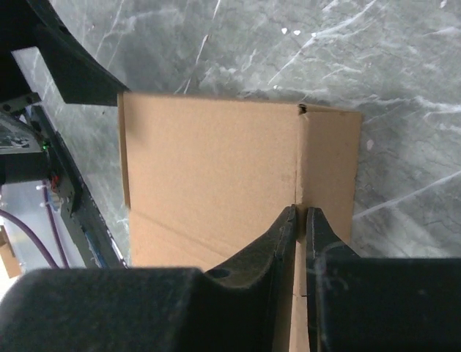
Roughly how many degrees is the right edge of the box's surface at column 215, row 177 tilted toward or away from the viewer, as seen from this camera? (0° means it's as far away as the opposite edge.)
54° toward

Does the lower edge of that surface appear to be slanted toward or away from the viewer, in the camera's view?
Away

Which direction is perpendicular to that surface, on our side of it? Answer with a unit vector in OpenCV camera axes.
(-0.77, 0.12, -0.62)

